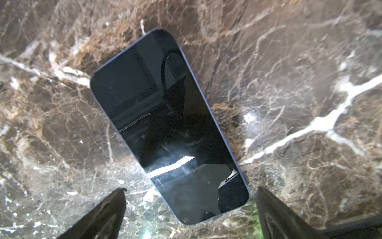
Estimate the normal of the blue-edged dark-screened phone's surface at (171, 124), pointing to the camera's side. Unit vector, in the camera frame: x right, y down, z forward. (-0.05, 0.31, -0.95)
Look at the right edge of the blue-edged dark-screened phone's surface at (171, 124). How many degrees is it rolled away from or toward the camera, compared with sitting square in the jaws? 3 deg toward
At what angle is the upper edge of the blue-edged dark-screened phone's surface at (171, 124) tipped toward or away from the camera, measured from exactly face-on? 20 deg toward
